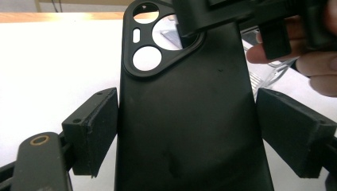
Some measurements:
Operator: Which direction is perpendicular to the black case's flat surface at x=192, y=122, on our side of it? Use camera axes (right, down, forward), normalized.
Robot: (-0.05, -0.26, -0.96)
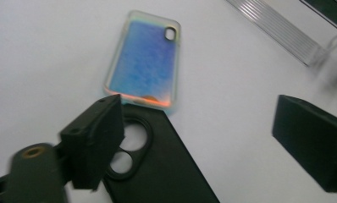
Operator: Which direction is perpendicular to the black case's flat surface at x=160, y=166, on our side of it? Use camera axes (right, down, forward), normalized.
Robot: (0.23, -0.46, -0.86)
